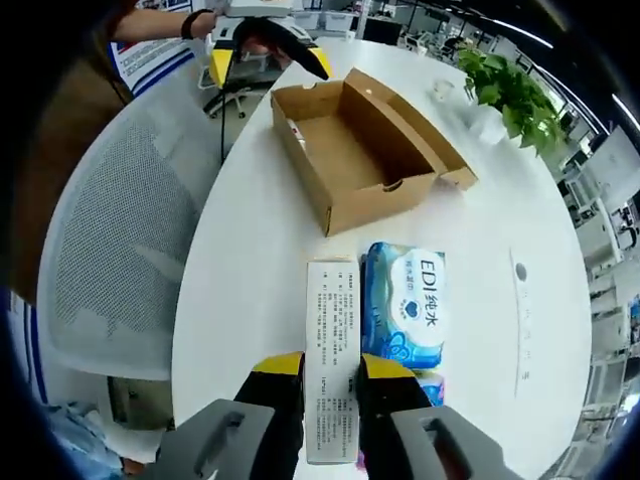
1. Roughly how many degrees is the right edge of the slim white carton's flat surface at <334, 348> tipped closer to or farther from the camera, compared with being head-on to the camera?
Farther from the camera by 3°
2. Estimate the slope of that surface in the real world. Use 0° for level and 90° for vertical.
3°
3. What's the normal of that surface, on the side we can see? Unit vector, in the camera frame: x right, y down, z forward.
[-0.01, -0.44, -0.90]
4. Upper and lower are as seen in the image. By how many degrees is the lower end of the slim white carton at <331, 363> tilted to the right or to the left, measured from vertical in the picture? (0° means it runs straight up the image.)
To the left by 1°
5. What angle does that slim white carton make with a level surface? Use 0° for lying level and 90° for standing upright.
0°
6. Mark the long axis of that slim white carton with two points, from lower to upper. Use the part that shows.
<330, 465> and <333, 257>
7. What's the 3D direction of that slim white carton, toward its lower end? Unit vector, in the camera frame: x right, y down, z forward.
[-0.04, 0.90, -0.43]
